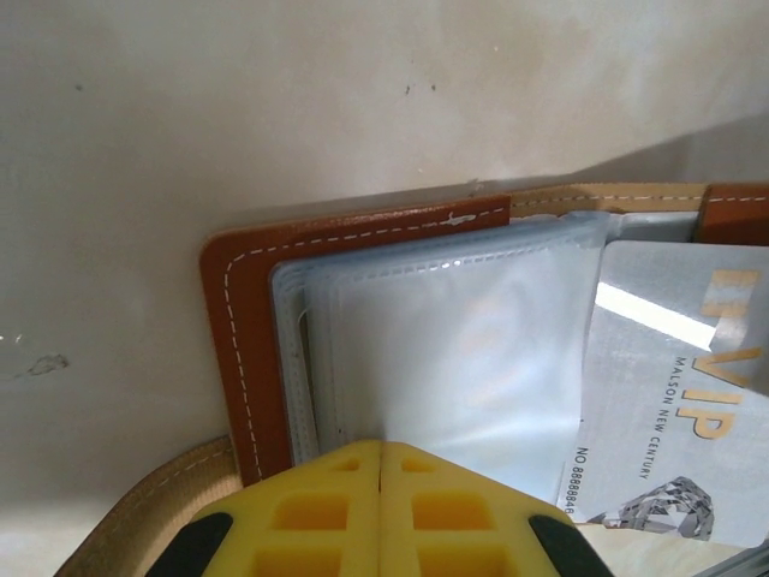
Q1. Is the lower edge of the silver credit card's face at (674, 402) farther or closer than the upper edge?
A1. Farther

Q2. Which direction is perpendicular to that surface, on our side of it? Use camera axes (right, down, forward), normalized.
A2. (-0.05, 0.42, -0.90)

